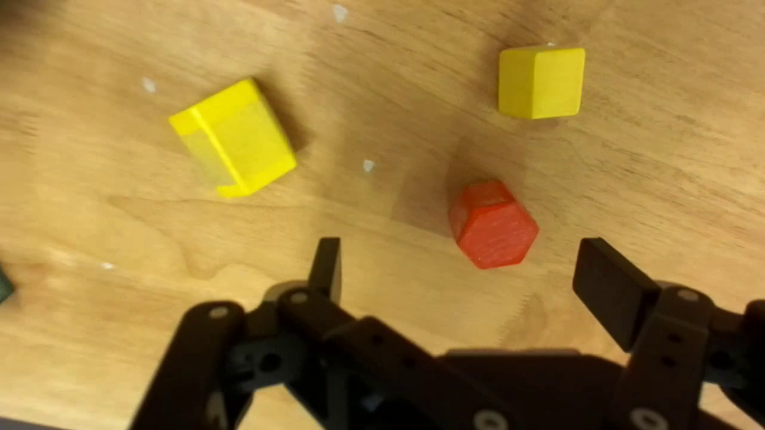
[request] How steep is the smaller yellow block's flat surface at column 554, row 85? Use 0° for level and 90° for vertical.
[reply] 1°
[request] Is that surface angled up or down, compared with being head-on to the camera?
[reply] Down
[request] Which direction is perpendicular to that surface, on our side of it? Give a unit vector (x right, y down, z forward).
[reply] [0.01, 0.46, -0.89]
